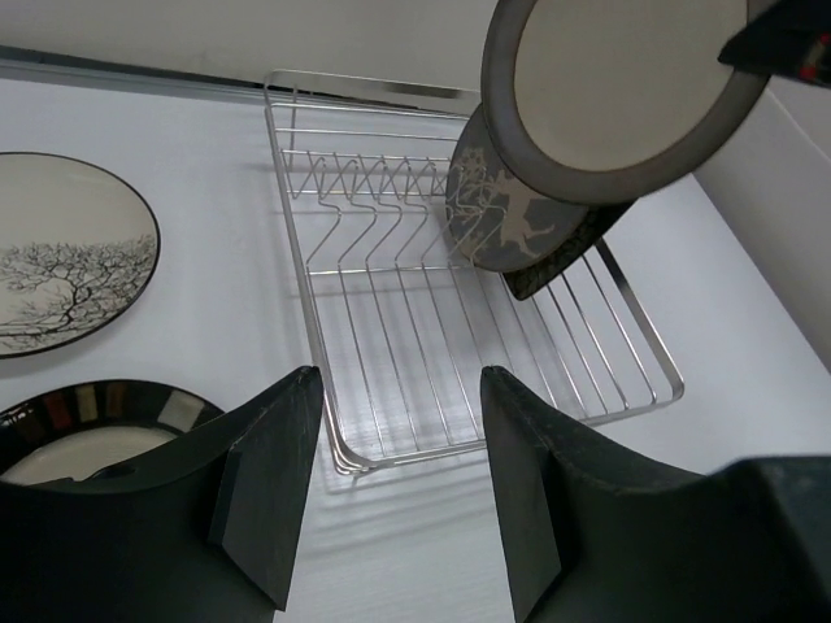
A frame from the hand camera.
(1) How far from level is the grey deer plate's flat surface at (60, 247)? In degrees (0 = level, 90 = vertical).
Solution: 2 degrees.
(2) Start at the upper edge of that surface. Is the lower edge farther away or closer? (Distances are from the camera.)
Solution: Closer.
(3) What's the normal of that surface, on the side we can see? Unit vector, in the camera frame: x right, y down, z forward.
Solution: x=0.27, y=-0.53, z=-0.80
